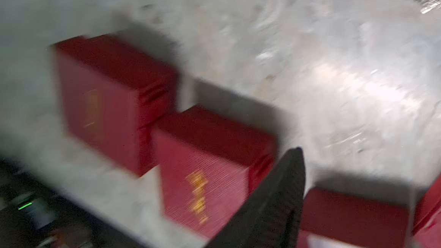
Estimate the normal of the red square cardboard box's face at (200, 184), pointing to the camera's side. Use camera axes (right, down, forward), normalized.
x=-0.65, y=0.51, z=-0.57
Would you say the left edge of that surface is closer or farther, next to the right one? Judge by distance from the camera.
Farther.
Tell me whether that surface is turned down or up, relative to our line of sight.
Down.
